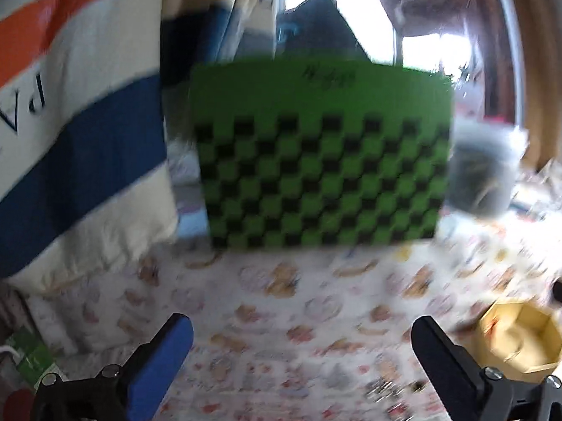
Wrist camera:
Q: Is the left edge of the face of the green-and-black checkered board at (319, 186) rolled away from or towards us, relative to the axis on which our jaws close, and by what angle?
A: 1° towards
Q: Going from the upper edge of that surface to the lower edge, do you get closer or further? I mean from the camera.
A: Further
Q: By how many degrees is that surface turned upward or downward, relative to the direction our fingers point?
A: 14° down
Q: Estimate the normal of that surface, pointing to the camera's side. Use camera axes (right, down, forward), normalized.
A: [-0.03, 0.38, -0.92]
